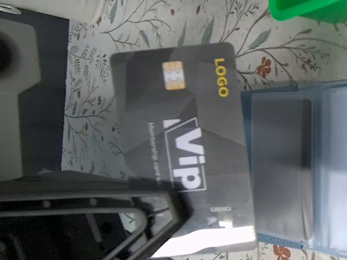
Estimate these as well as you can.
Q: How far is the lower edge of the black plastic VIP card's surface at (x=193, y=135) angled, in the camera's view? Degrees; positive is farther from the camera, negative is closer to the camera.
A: 7
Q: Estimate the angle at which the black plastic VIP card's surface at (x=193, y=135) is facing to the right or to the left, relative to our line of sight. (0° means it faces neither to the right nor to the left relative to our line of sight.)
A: Left by 35°.
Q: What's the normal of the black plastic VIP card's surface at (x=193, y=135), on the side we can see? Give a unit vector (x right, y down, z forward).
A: [-0.60, 0.08, -0.79]
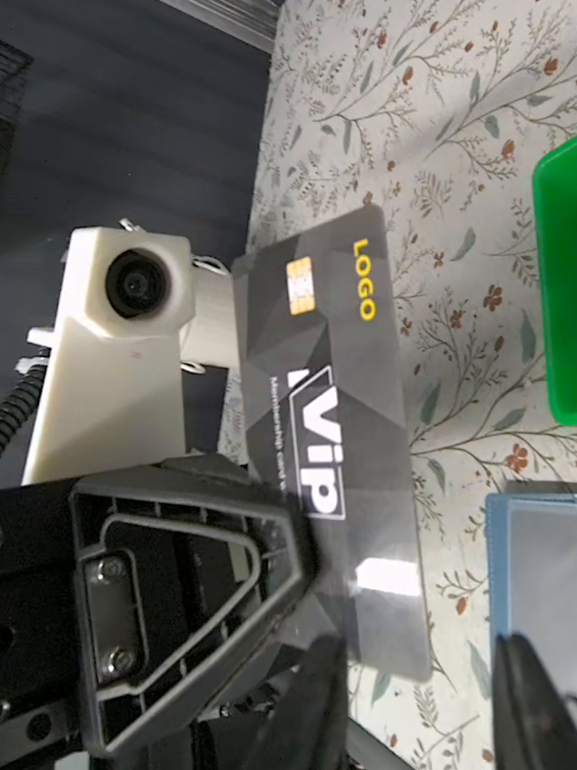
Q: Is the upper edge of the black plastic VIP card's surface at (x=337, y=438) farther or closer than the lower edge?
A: Closer.
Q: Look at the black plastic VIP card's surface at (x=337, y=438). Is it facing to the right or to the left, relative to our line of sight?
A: Left.
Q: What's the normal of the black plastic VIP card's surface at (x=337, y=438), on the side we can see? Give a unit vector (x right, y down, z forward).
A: [-0.80, 0.07, -0.59]
